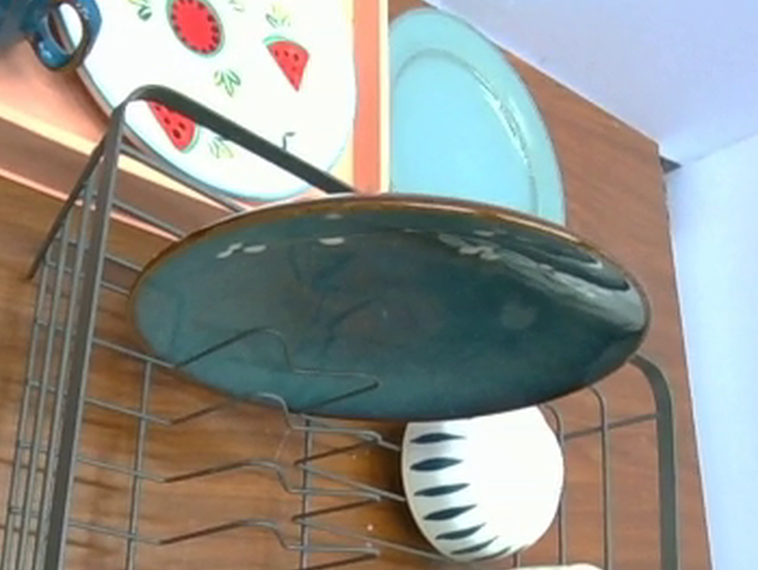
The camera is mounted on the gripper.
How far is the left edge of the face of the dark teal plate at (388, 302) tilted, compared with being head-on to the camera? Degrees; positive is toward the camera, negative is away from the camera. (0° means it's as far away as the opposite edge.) -5
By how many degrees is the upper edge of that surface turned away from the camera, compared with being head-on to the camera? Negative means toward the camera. -64
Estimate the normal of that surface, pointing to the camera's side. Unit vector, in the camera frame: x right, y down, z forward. [-0.04, 0.89, -0.45]
